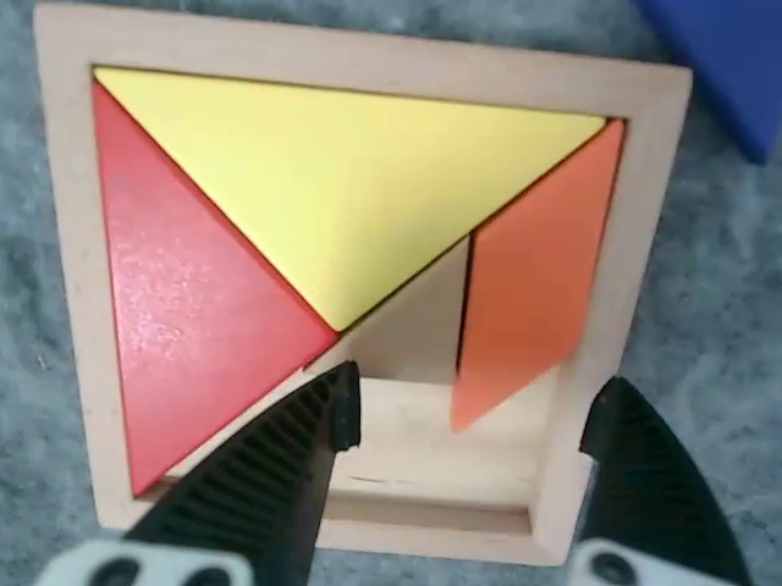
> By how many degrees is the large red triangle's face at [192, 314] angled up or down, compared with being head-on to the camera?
24 degrees down.
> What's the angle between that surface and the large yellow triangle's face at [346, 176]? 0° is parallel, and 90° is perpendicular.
0 degrees.
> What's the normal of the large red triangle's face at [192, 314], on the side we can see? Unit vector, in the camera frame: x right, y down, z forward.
[-0.03, 0.35, -0.93]
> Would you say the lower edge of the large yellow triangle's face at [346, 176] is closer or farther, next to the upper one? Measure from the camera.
Farther.
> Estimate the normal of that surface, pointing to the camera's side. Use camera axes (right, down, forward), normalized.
[-0.02, 0.36, -0.93]
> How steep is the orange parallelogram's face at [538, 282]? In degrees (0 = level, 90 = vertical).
0 degrees.
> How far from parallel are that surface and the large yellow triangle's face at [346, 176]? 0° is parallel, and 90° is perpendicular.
0 degrees.
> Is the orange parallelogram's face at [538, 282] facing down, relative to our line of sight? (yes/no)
Yes.
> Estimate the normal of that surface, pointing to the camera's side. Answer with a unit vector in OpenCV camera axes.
[-0.02, 0.36, -0.93]
